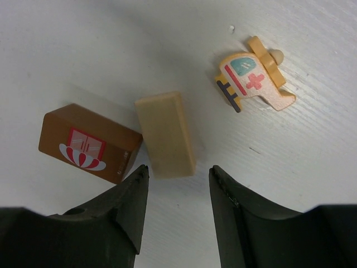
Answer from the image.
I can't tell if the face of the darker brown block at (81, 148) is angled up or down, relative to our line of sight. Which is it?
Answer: Down
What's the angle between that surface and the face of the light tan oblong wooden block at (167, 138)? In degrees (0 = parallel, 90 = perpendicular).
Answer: 2°
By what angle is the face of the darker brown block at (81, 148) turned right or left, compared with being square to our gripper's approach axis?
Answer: Left by 7°
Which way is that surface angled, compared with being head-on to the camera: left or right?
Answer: Left
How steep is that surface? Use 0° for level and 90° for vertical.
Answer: 1°
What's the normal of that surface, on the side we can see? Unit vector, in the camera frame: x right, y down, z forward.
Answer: x=-0.12, y=0.34, z=-0.93
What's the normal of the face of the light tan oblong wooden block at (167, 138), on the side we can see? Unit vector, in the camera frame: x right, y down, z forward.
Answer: x=-0.16, y=0.33, z=-0.93
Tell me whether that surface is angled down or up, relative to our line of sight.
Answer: Down
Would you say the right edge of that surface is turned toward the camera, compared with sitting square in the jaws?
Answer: Yep
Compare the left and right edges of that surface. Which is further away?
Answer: Left
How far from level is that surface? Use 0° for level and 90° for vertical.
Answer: 1°
